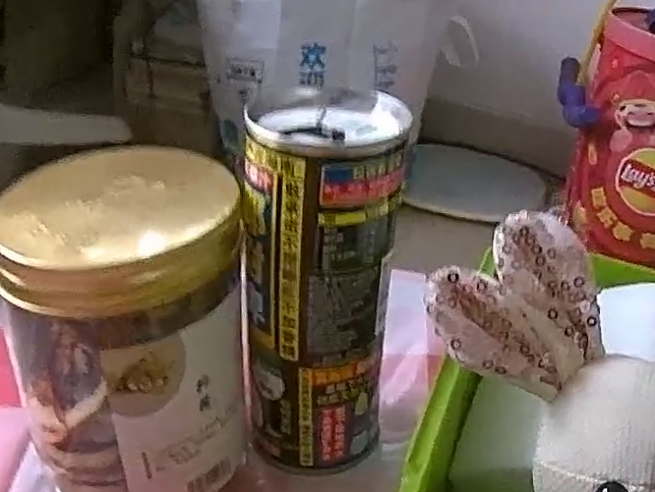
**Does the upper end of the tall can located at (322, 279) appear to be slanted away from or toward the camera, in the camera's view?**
Toward

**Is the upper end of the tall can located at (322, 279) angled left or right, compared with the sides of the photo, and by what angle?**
Right by 4 degrees

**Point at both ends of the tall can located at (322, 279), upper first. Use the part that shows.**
(343, 89) and (313, 471)

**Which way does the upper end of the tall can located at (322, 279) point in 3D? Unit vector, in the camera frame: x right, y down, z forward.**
(0.07, -0.88, -0.47)

